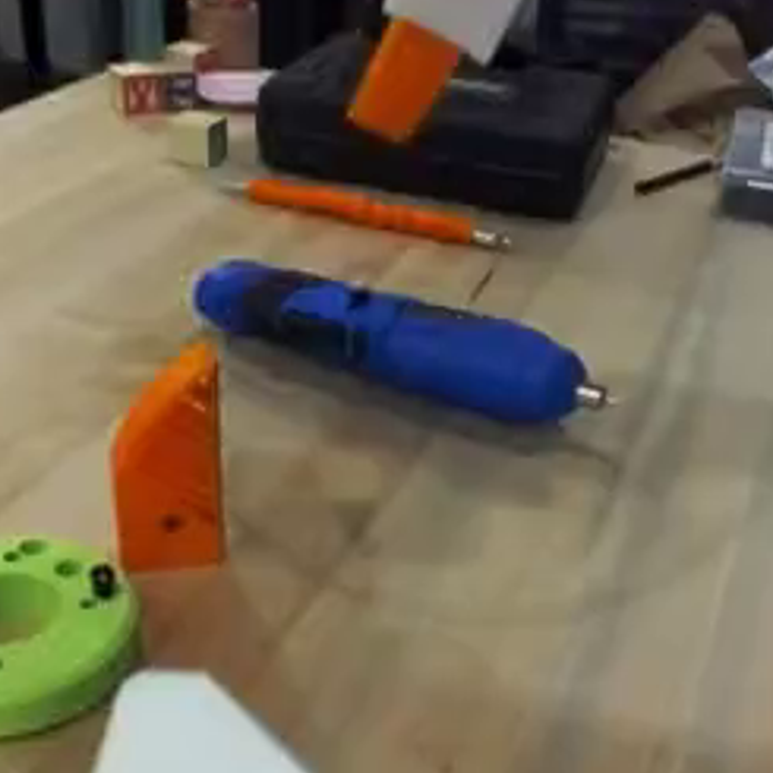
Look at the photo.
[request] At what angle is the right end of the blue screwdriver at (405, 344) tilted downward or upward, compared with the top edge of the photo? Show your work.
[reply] Ends: right (608, 405); left (197, 281)
Result: Down by 17°.
